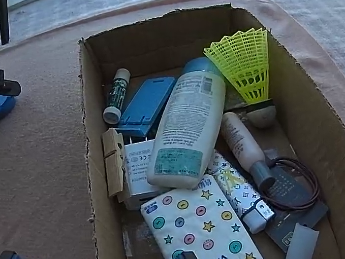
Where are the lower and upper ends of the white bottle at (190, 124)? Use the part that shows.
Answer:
(168, 190) and (210, 58)
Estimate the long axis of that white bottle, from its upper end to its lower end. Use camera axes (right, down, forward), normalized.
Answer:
x=-0.27, y=0.71, z=-0.65
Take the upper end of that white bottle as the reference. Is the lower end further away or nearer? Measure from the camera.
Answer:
nearer
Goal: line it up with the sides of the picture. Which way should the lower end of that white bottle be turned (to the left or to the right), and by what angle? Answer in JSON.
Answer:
{"turn": "right", "degrees": 17}
